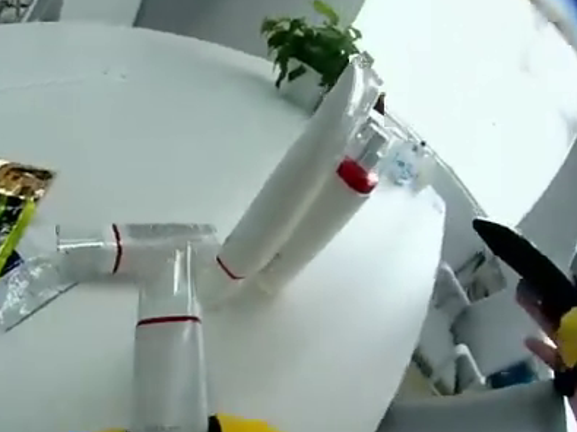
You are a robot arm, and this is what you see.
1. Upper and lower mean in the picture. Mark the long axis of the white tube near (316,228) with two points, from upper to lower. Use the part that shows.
(364,165) and (264,290)
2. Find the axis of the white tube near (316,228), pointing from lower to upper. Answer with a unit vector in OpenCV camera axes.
[0.51, -0.70, -0.49]
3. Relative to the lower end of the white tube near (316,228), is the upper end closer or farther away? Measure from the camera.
closer
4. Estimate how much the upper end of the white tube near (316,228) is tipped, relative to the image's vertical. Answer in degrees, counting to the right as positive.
39
